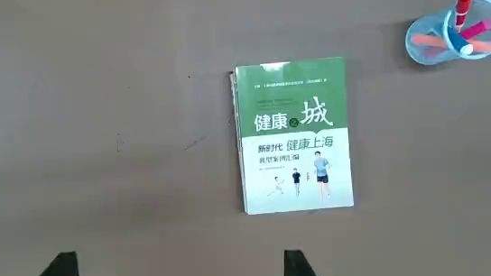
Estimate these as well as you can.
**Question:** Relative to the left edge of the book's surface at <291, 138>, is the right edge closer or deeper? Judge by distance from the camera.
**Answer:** deeper

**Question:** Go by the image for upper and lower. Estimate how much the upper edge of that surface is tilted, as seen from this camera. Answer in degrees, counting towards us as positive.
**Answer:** 6

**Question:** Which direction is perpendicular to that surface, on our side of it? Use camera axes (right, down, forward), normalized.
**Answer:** [0.13, 0.09, -0.99]

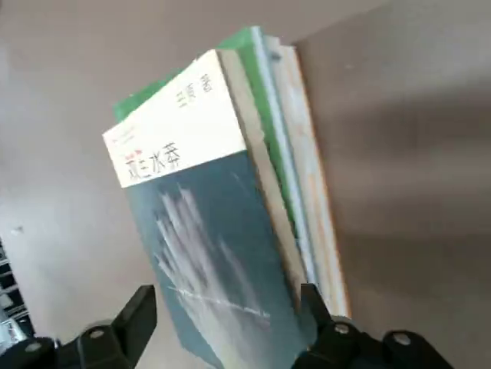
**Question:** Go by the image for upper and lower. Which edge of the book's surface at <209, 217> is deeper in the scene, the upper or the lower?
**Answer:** the lower edge

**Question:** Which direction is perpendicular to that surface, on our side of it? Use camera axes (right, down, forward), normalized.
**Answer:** [-0.69, 0.29, -0.66]

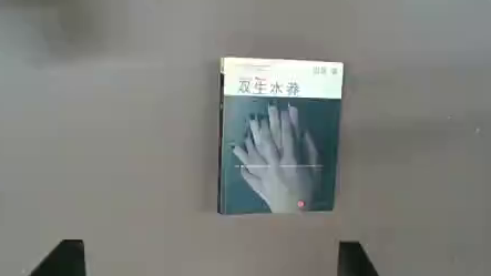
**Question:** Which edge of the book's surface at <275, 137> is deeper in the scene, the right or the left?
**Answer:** the right edge

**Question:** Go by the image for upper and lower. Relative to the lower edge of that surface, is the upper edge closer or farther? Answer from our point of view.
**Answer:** closer

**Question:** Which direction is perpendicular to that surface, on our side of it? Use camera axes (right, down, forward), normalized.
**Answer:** [0.19, 0.15, -0.97]

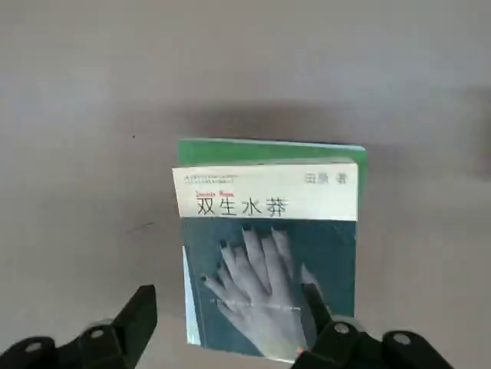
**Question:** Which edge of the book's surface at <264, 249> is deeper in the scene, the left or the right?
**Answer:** the left edge

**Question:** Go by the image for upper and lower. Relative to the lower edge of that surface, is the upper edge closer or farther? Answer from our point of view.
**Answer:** closer

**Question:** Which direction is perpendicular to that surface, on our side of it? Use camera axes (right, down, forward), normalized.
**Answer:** [-0.24, 0.29, -0.93]

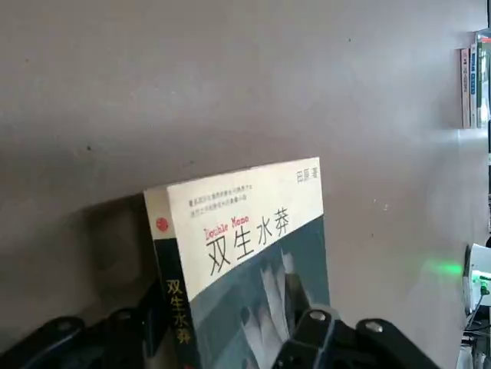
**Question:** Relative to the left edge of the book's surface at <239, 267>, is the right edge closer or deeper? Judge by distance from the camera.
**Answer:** deeper

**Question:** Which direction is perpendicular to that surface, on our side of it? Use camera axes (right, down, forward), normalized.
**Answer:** [0.82, -0.07, -0.57]

